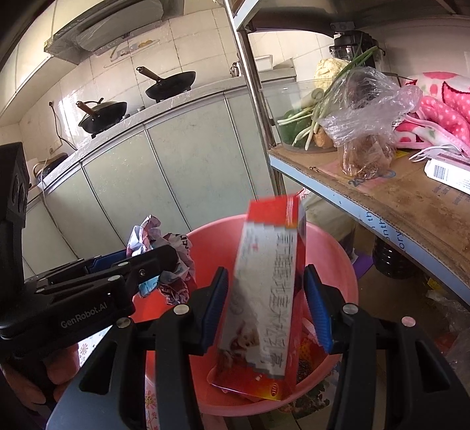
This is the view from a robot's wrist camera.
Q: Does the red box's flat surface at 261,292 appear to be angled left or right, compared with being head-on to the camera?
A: Left
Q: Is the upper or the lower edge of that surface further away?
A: The upper edge
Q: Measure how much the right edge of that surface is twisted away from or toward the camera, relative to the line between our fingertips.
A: 14 deg toward the camera
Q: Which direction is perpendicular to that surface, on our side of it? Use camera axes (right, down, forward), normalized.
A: (-0.36, -0.52, -0.77)
